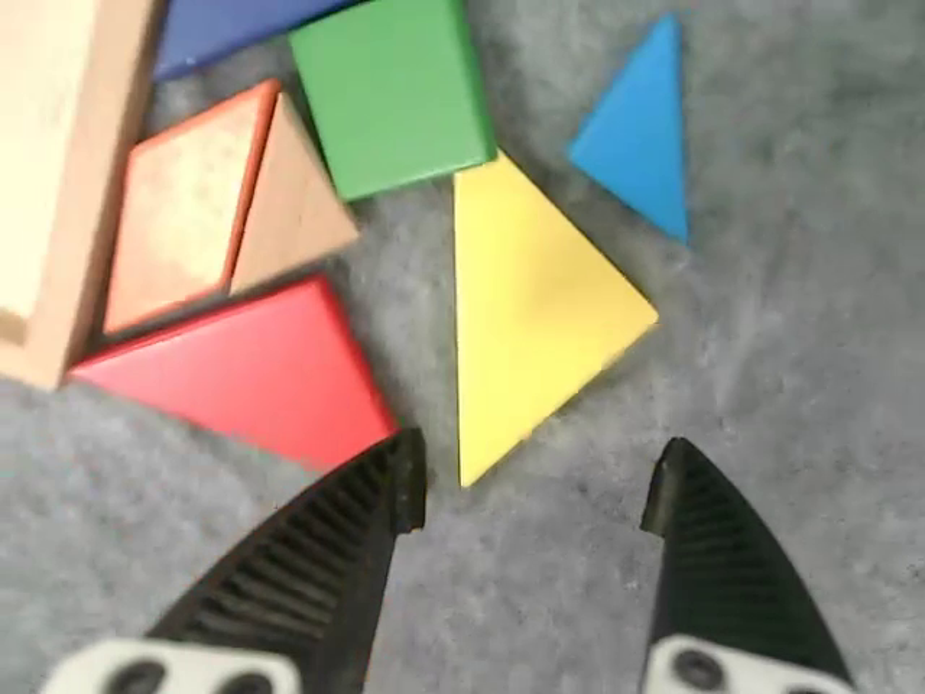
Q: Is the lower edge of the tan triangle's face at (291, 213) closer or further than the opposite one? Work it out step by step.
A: Normal (right, down, forward): x=0.04, y=0.46, z=-0.89
Result: Further
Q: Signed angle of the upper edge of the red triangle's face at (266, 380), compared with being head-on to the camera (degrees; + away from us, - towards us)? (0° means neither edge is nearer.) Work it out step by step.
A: Normal (right, down, forward): x=-0.01, y=0.40, z=-0.92
Result: -28
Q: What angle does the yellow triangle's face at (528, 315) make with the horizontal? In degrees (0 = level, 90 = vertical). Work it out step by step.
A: Normal (right, down, forward): x=-0.05, y=0.37, z=-0.93
Up: x=0.00, y=0.40, z=-0.91
Result: 3°
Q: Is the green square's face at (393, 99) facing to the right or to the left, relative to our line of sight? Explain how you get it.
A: Normal (right, down, forward): x=-0.16, y=0.35, z=-0.92
Result: Left
